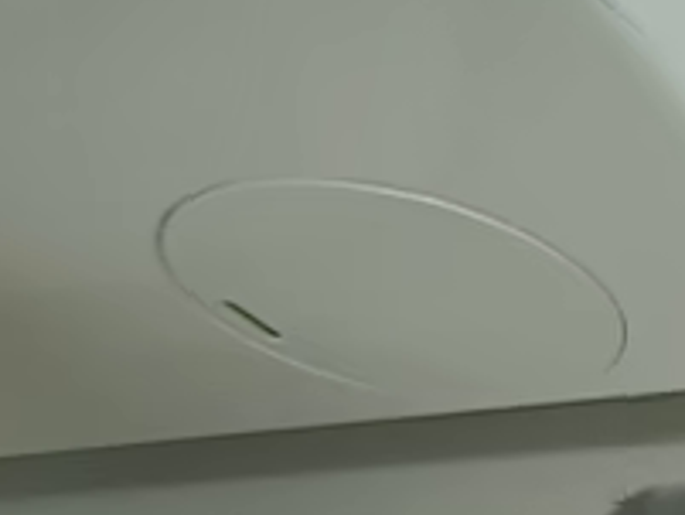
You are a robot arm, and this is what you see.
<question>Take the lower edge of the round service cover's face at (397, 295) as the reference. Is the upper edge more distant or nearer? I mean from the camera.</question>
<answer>nearer</answer>
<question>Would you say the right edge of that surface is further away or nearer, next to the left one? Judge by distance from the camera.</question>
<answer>nearer</answer>
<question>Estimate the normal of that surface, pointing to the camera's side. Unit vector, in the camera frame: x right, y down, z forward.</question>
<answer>(-0.26, 0.85, -0.46)</answer>
